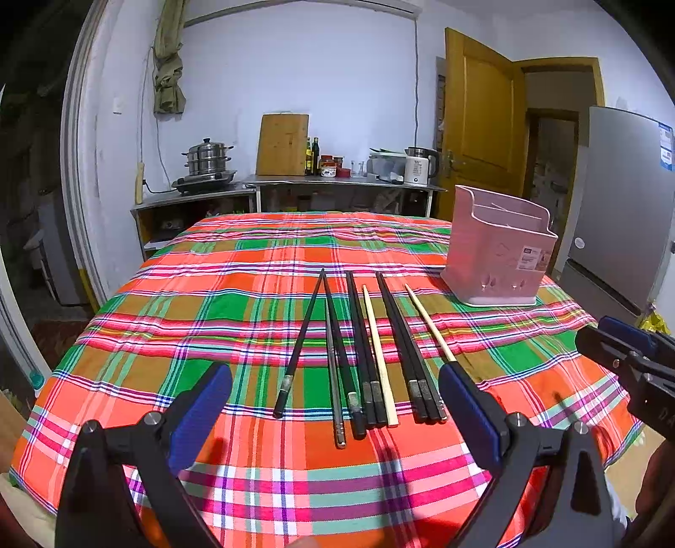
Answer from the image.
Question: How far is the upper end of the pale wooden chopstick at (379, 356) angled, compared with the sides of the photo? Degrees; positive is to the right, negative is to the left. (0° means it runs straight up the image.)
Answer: -12

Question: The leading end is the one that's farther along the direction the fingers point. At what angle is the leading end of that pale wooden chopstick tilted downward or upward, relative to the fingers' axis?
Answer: 15 degrees upward.

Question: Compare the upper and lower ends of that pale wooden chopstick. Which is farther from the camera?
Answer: The upper end.

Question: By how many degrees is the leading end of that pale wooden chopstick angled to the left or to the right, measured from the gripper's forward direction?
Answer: 0 degrees.

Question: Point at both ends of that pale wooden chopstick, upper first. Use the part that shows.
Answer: (363, 285) and (393, 427)

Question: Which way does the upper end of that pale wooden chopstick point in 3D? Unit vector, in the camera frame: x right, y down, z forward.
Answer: [-0.03, -0.45, 0.89]

